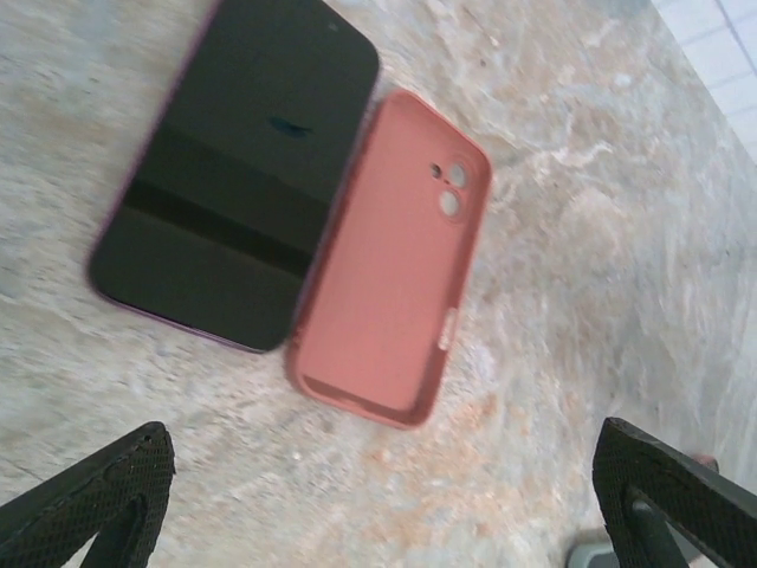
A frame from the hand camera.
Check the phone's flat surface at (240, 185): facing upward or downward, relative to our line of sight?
up
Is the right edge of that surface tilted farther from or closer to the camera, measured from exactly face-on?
farther
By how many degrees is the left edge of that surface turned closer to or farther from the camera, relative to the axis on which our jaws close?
37 deg closer
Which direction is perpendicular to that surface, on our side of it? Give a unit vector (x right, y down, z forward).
[0.59, -0.08, -0.80]
